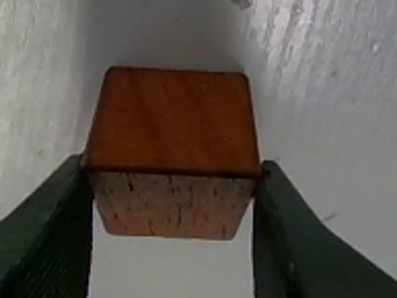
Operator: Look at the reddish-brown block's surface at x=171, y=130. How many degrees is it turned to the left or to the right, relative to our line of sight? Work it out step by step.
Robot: Normal (right, down, forward): (0.06, -0.76, -0.64)
Result: To the right by 4 degrees.
